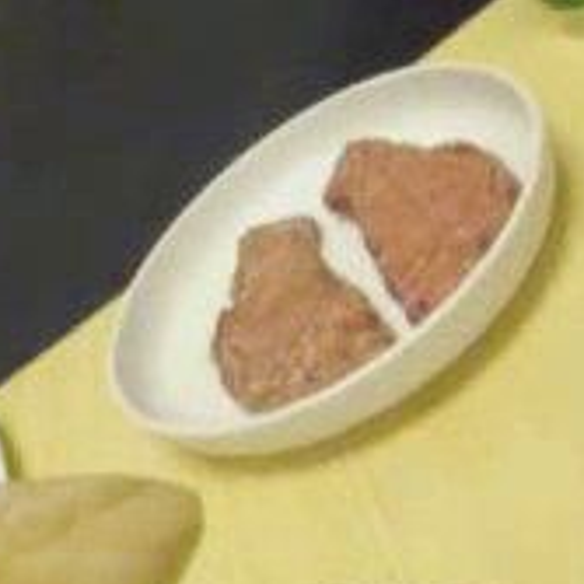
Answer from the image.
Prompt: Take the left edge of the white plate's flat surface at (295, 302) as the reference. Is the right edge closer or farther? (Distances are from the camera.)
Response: closer

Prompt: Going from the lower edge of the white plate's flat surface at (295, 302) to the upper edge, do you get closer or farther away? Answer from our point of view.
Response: farther away

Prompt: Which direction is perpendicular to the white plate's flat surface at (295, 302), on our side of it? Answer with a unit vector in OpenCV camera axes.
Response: x=-0.56, y=-0.62, z=-0.54

